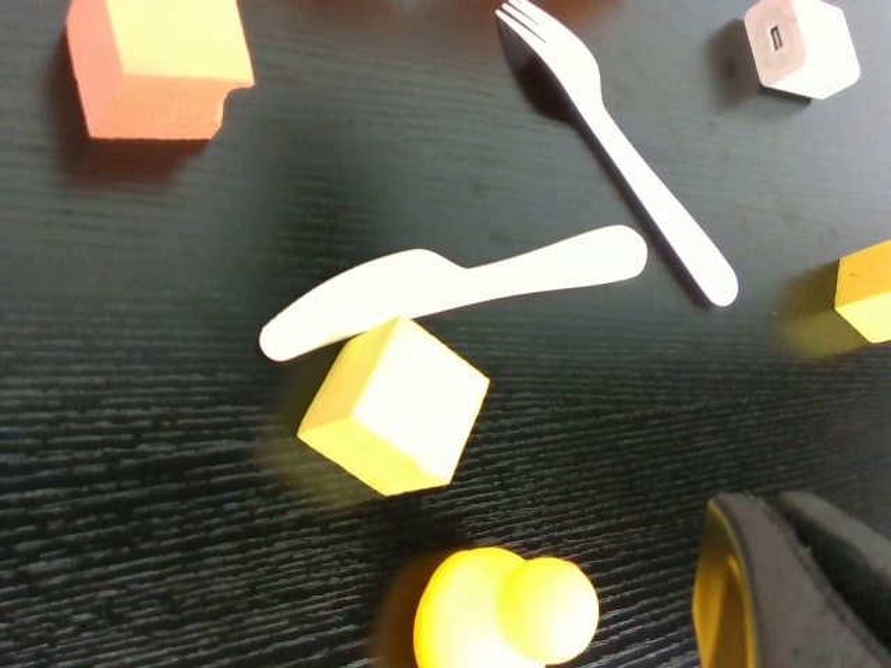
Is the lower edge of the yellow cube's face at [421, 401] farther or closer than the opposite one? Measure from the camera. closer
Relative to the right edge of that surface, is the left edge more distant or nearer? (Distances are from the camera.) nearer
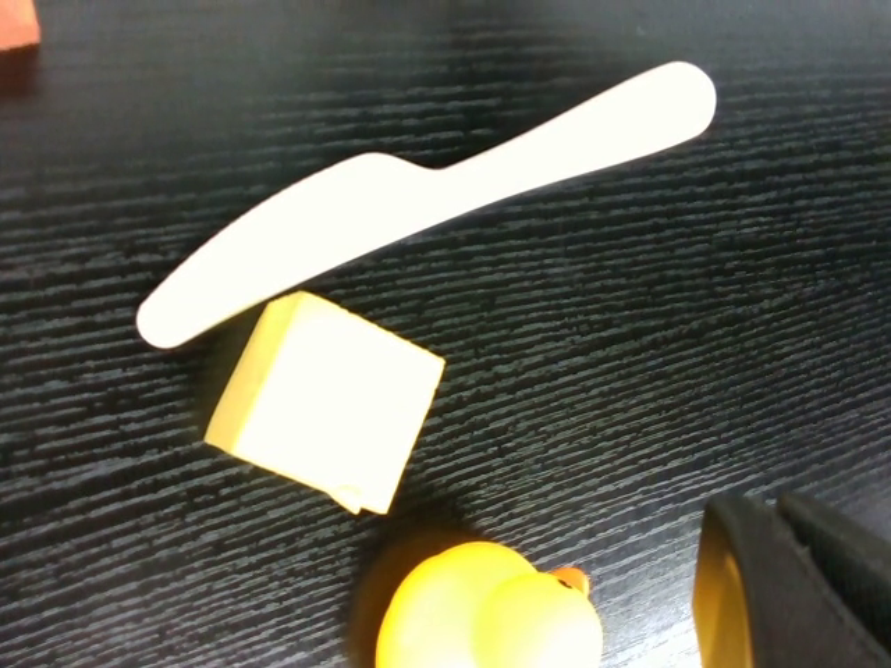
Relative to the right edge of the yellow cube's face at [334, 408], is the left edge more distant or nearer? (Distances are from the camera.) nearer
